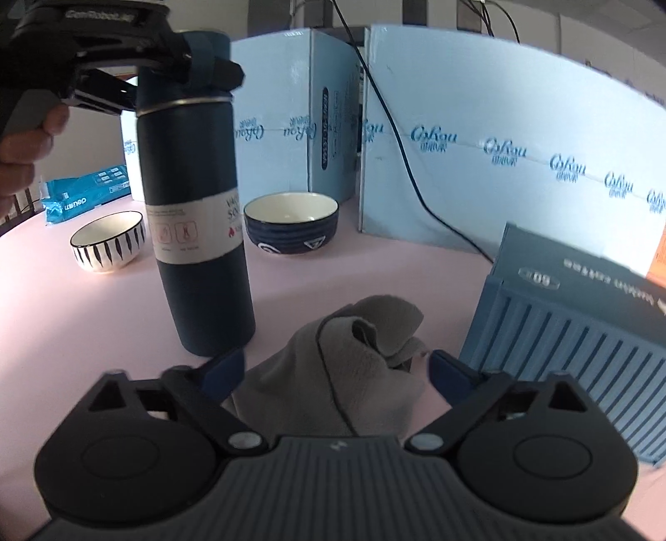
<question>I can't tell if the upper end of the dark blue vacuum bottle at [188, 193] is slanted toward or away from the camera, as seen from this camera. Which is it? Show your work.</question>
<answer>Ends: upper [182, 32]; lower [222, 354]
Axis, lower to upper (right, down, forward): x=0.05, y=-0.84, z=-0.53
Result: Toward.</answer>
